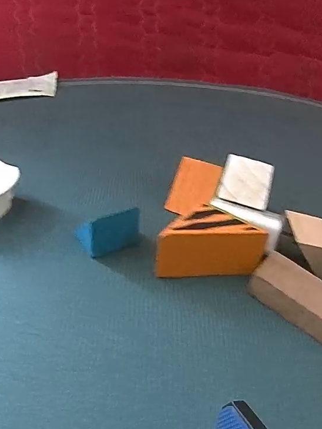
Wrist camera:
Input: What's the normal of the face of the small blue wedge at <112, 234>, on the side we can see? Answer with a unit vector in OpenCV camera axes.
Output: x=0.57, y=0.50, z=-0.65
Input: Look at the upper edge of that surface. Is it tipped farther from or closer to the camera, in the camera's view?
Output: closer
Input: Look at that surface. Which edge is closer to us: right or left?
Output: left
